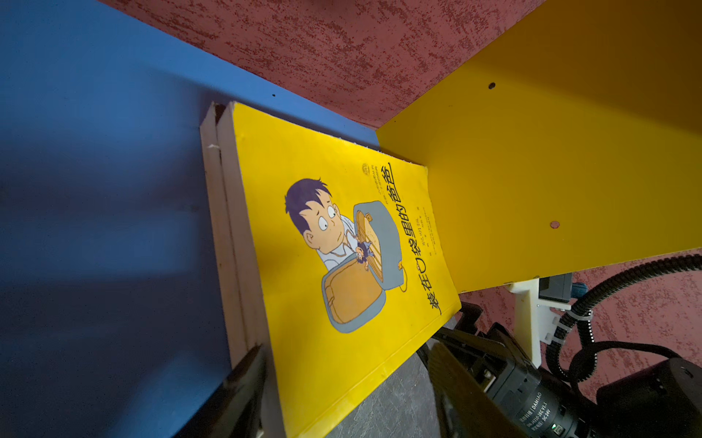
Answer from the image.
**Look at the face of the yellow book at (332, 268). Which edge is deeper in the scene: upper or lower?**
upper

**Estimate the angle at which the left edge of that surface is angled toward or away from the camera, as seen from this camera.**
toward by 44°

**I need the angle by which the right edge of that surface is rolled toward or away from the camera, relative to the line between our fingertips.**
away by 46°

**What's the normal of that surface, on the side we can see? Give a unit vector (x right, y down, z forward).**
x=0.73, y=-0.32, z=-0.60

